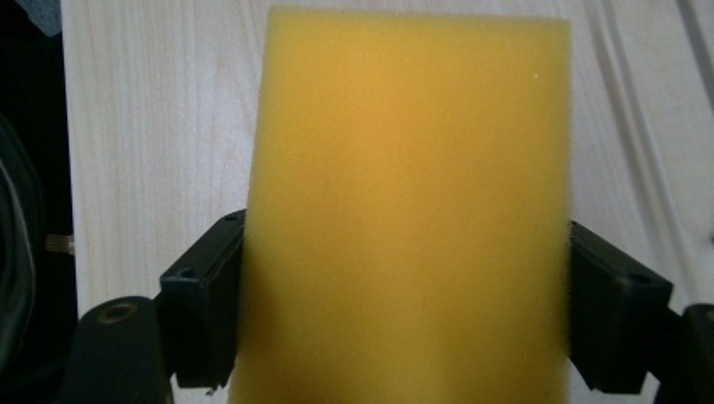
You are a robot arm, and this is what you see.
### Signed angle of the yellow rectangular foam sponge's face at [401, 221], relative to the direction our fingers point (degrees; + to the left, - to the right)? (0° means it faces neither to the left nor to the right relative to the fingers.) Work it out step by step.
Normal (right, down, forward): x=-0.02, y=-0.09, z=-1.00
Fingers: x=-0.01, y=-0.31, z=0.95
Result: 2

